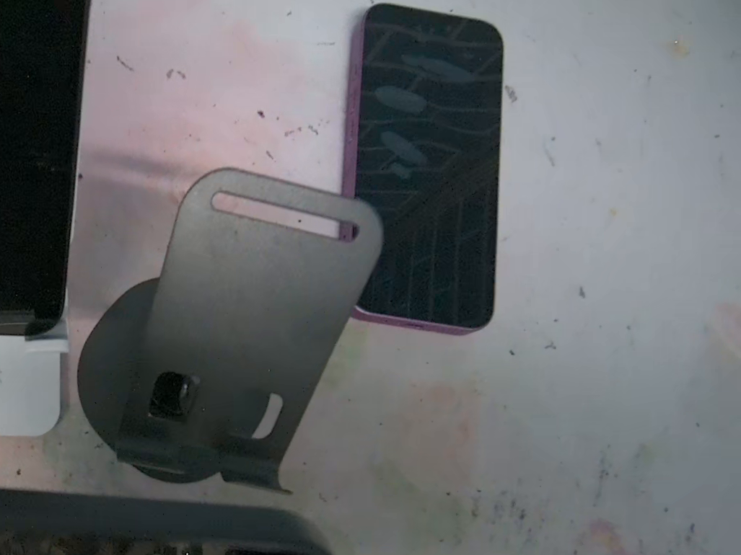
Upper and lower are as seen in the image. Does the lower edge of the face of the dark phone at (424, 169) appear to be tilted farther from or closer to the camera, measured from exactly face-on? closer
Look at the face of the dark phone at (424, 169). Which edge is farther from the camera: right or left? right
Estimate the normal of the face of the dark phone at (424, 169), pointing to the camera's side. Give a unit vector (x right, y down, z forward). (0.55, -0.36, -0.75)
